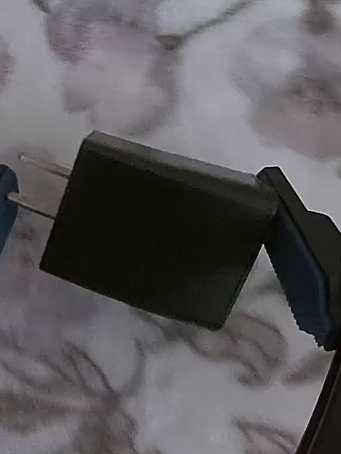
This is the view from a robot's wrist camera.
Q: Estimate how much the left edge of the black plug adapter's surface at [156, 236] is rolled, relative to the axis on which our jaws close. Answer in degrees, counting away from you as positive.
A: 9
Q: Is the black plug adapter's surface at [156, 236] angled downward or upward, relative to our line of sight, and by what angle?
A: 20° downward.
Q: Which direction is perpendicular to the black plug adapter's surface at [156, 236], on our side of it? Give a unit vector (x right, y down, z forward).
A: (-0.06, 0.33, -0.94)
